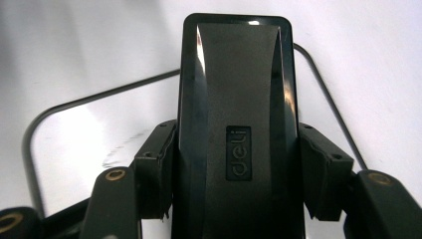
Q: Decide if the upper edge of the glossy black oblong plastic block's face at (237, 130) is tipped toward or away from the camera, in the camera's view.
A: away from the camera
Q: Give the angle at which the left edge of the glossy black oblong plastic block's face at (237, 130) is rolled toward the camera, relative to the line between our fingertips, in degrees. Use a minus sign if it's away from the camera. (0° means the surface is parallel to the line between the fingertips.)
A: -1
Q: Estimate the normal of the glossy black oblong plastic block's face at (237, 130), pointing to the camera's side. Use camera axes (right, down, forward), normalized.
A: [-0.01, -0.21, -0.98]
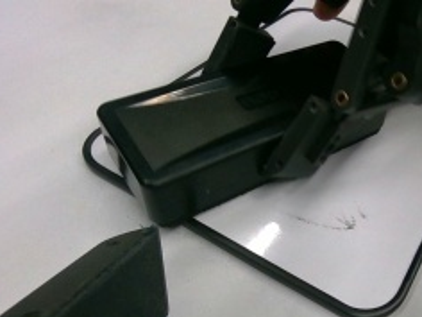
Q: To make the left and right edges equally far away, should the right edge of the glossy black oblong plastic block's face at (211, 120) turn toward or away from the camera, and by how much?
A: turn it 2° away from the camera
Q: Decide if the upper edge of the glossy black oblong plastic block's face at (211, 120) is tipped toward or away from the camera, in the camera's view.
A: away from the camera
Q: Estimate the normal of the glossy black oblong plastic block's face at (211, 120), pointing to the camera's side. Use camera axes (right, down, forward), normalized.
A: [-0.04, -0.62, -0.78]
